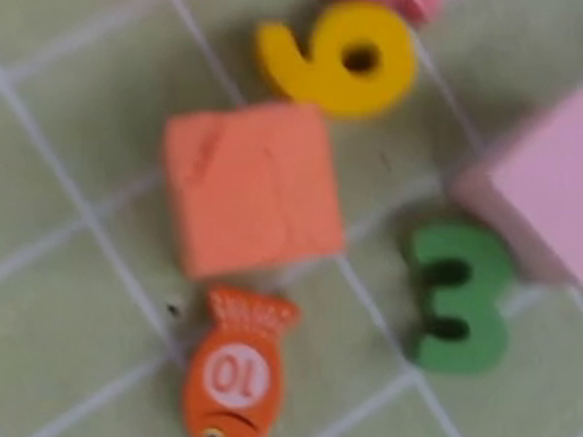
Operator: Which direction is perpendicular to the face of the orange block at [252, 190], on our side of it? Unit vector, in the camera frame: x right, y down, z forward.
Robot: x=0.15, y=-0.15, z=-0.98
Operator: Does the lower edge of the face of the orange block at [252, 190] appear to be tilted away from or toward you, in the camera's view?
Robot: toward me
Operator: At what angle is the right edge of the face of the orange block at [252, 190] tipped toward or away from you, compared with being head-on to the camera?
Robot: 7 deg away from me
